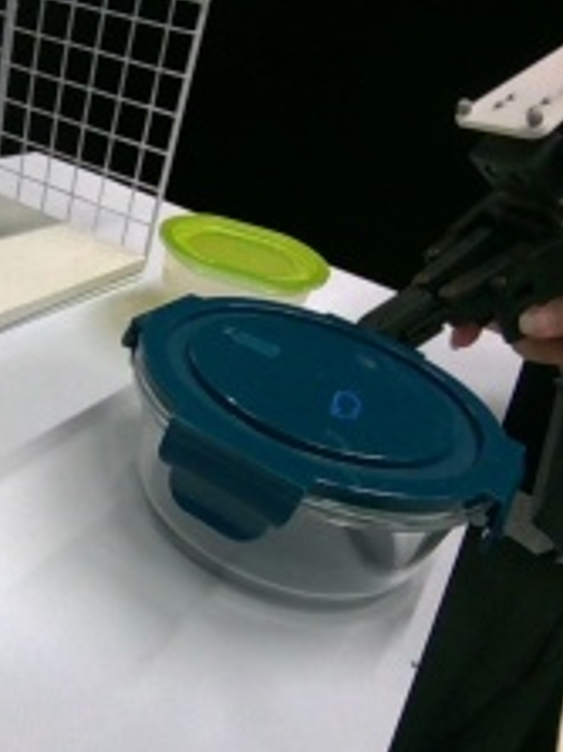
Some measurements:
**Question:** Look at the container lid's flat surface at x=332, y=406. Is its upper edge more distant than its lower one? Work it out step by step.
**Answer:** Normal (right, down, forward): (0.30, -0.83, -0.47)
Result: yes

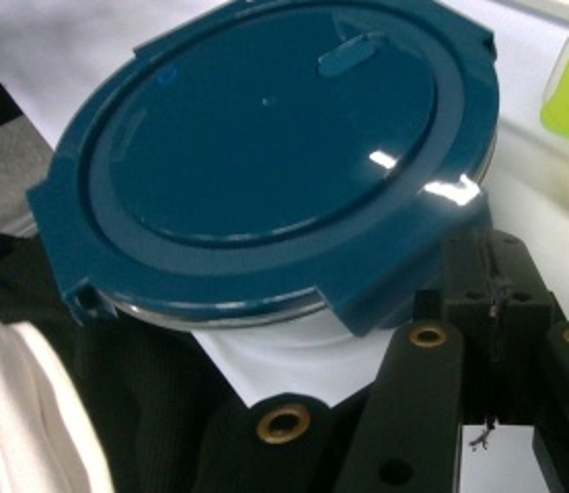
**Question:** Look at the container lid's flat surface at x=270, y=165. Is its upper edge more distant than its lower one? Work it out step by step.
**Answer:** Normal (right, down, forward): (-0.38, -0.51, -0.77)
Result: yes

